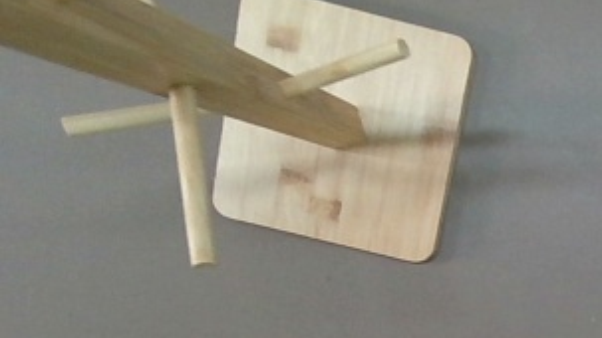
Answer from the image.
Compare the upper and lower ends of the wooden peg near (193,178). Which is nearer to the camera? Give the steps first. Ends: upper (180,86); lower (205,265)
Axis, lower to upper (right, down, forward): [-0.09, -0.92, 0.38]
Result: Lower
